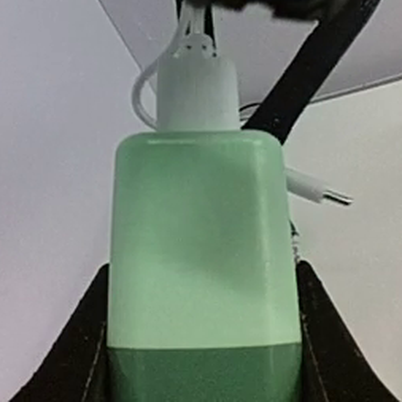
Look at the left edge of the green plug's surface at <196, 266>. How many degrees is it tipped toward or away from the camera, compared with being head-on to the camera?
Away by 3 degrees.

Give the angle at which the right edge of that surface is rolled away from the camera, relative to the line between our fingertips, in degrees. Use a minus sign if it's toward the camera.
-2

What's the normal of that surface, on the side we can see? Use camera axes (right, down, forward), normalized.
(-0.04, -0.24, -0.97)

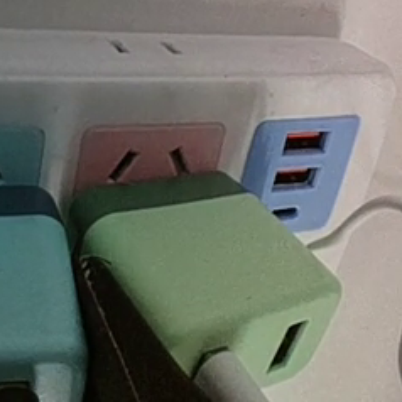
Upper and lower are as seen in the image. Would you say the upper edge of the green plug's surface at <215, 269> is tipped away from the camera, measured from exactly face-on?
Yes.

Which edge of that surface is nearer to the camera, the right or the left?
Left.

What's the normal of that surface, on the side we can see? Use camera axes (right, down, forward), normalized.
(0.21, -0.81, -0.54)

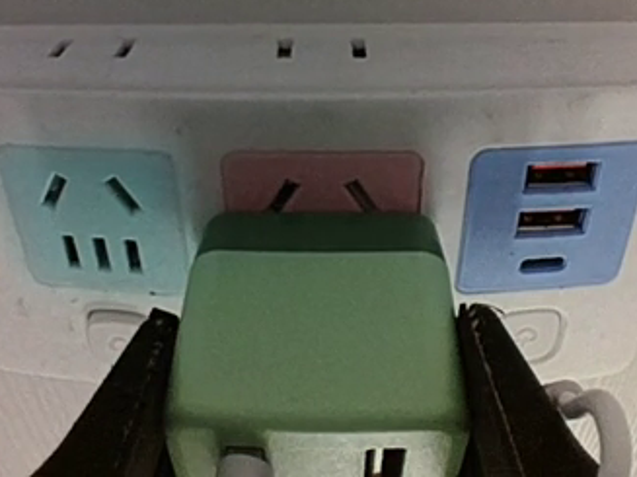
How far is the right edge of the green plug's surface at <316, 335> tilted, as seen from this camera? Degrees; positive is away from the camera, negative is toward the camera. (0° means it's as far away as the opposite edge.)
2

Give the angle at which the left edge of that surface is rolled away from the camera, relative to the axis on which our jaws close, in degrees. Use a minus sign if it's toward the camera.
-2

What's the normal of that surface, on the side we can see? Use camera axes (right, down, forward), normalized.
(0.02, -0.74, -0.67)

